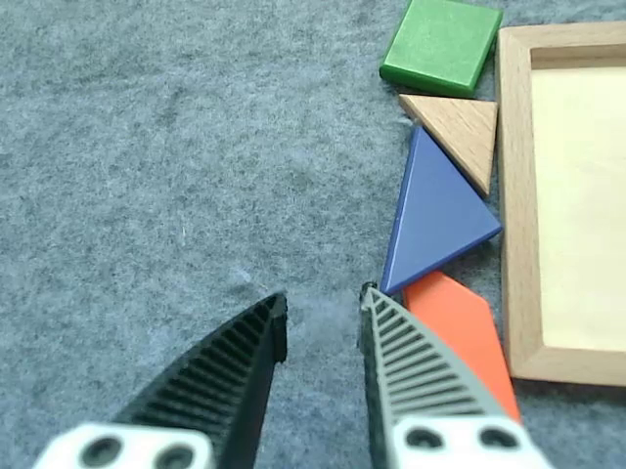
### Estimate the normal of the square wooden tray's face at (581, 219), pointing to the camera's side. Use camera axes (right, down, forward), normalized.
[-0.18, -0.24, -0.95]

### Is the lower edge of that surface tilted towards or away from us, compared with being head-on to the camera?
Towards

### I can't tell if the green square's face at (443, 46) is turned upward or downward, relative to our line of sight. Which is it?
Up

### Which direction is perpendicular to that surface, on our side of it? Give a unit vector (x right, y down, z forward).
[-0.20, -0.25, -0.95]

